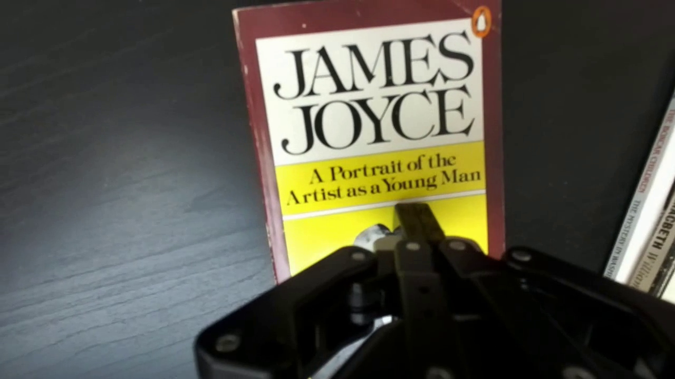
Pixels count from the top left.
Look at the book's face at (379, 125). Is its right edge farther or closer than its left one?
Farther.
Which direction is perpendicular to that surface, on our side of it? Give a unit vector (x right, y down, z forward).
(0.09, 0.21, -0.97)
